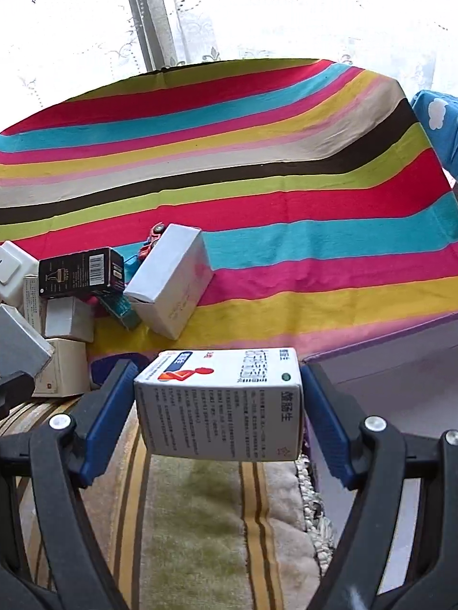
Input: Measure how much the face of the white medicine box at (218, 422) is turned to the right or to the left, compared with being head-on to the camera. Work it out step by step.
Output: Normal (right, down, forward): x=-0.06, y=0.17, z=-0.98
Result: 7° left
